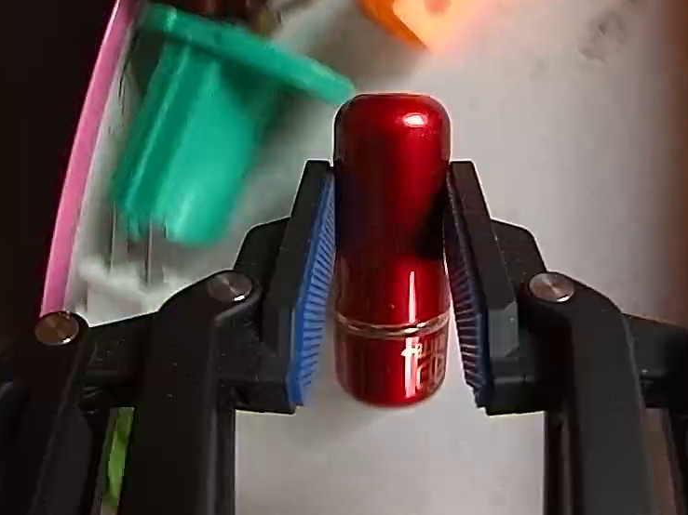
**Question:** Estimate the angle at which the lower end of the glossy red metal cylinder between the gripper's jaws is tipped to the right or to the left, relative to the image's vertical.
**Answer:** 1 deg to the left

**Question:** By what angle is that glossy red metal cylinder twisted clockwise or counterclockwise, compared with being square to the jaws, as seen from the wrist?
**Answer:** 1 deg clockwise

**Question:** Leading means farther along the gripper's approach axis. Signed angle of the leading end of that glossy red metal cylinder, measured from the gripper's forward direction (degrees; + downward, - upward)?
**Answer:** -68

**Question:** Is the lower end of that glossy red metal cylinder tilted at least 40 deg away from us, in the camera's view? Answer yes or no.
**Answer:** No

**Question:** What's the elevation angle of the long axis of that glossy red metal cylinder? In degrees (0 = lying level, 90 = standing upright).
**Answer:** 15 deg

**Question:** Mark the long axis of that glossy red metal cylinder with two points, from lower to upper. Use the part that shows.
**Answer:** (387, 407) and (393, 93)

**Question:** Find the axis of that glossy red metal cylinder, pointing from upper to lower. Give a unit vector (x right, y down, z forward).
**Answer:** [-0.01, 0.96, 0.27]

